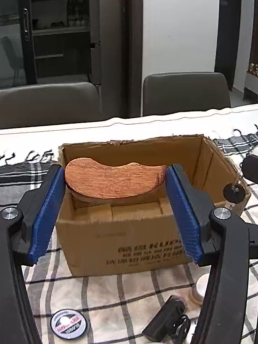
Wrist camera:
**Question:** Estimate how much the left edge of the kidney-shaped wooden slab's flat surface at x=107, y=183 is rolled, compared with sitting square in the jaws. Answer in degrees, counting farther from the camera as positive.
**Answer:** -7

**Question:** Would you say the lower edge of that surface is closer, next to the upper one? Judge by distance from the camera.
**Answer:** yes

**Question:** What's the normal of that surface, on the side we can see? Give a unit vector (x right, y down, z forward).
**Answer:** (0.18, -0.40, -0.90)

